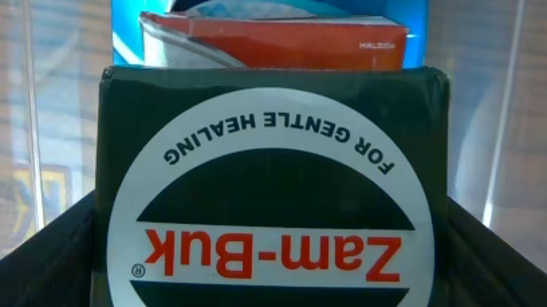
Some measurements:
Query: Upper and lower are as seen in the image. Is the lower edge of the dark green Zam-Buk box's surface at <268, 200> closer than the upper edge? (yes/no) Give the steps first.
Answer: Normal (right, down, forward): (0.02, 0.14, -0.99)
Result: no
